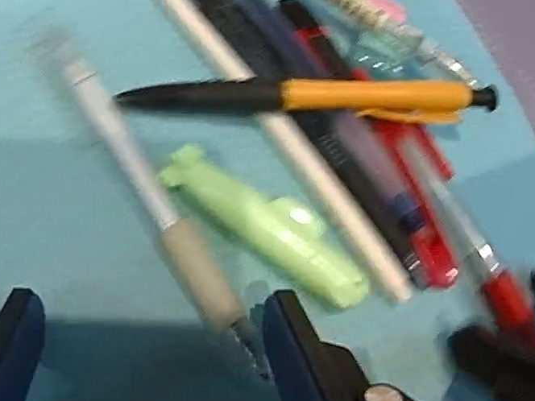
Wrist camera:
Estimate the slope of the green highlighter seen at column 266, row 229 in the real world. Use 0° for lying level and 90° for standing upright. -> 1°
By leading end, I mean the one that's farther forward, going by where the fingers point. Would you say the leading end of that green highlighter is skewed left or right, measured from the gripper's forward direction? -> Left
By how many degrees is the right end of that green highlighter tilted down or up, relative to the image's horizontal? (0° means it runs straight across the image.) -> 35° down
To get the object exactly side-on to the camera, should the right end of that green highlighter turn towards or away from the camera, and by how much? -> 0°
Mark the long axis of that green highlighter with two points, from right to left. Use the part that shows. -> column 367, row 300 and column 165, row 159
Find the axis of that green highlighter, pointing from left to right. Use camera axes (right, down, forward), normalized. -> [0.82, 0.57, -0.03]
